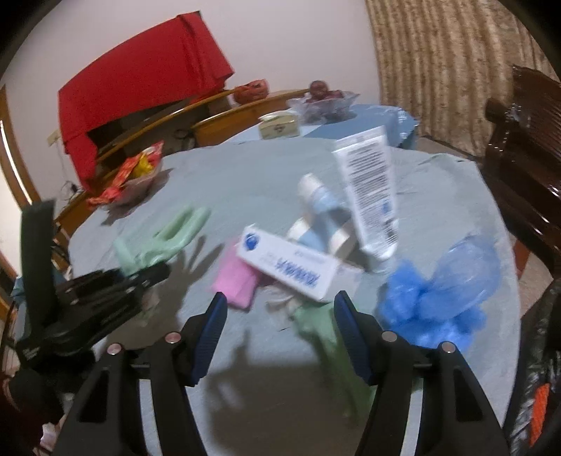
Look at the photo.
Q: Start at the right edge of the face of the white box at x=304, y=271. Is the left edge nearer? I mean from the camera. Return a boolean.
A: false
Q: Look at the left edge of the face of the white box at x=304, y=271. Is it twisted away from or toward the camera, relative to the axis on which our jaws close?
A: away
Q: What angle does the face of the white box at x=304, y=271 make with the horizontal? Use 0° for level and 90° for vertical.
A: 35 degrees
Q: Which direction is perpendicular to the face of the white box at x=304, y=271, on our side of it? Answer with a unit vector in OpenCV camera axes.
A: [-0.61, -0.27, -0.75]
